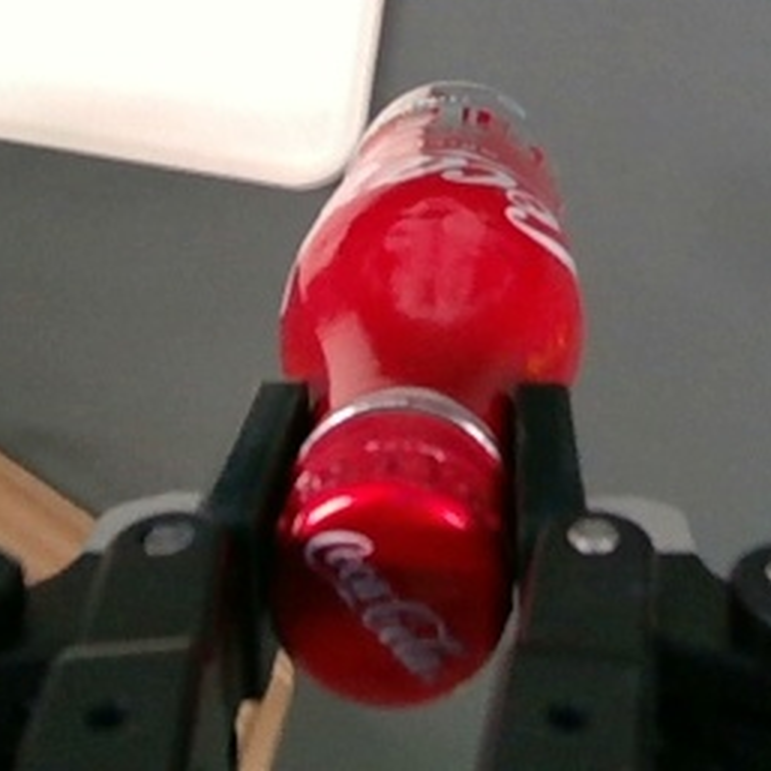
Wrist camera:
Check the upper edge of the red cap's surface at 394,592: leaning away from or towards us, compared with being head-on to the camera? Towards.
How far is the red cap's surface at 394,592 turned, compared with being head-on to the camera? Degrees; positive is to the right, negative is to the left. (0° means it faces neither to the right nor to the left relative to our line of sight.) -3
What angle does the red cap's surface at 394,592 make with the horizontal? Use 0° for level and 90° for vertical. 3 degrees.
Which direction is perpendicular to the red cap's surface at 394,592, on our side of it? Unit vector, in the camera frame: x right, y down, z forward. (-0.05, 0.38, -0.93)
